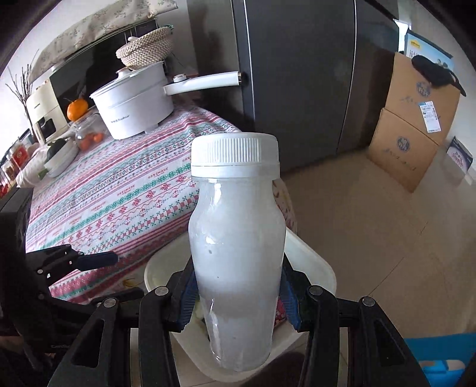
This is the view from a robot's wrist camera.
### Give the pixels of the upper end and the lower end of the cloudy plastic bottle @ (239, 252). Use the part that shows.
(236, 132) and (243, 371)

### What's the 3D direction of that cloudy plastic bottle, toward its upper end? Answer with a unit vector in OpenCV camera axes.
x=-0.03, y=-1.00, z=-0.09

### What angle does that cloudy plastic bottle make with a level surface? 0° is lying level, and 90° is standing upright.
46°

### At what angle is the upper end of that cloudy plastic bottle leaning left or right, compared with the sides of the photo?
2° left

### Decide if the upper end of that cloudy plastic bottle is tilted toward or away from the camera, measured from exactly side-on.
toward

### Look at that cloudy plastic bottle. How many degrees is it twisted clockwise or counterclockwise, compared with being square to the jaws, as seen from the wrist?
2° counterclockwise

